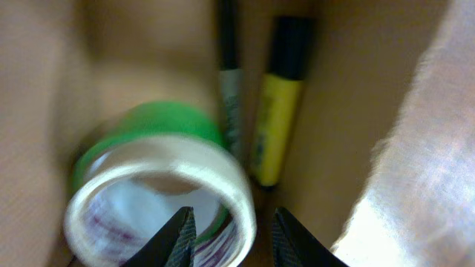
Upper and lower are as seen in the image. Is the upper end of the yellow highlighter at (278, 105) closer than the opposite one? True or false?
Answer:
true
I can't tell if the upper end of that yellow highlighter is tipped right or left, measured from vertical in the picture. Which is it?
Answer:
right
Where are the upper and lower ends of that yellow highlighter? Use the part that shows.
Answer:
(296, 17) and (261, 186)
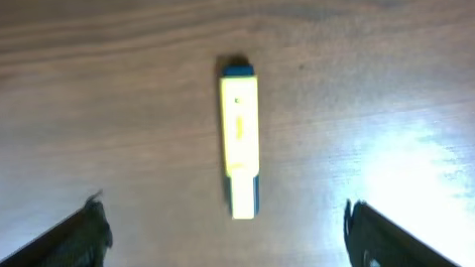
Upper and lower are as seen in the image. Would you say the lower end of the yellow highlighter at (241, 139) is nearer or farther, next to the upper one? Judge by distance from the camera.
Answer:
farther
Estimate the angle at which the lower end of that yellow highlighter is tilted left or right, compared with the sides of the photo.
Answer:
3 degrees right
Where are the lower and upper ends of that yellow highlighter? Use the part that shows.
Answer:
(244, 219) and (237, 64)
